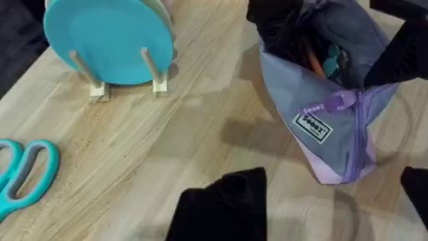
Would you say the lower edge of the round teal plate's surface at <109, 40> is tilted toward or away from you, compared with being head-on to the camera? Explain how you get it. Normal (right, down, forward): x=0.06, y=0.80, z=-0.59
Result: Away.
